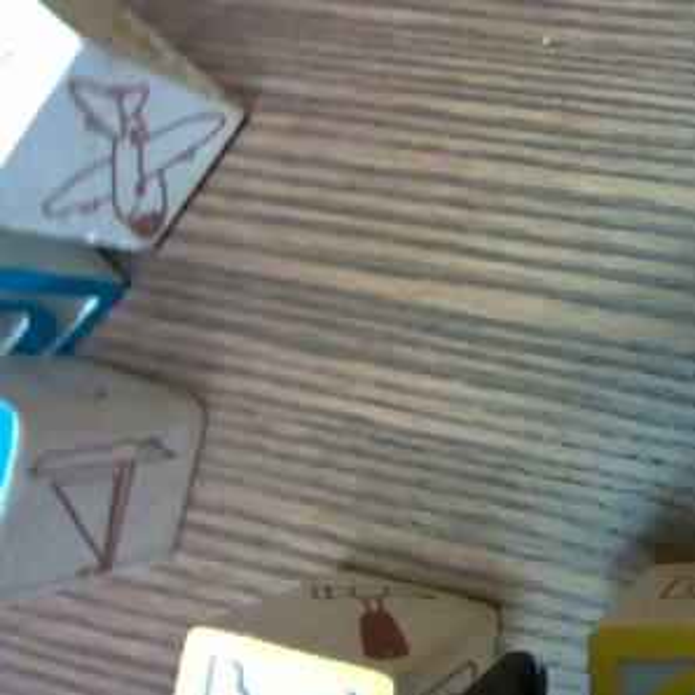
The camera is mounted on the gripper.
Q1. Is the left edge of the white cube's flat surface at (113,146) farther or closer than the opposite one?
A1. Closer.

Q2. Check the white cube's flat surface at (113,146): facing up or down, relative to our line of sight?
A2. Down.

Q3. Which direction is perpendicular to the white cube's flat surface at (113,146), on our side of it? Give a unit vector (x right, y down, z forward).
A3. x=0.64, y=0.61, z=-0.46

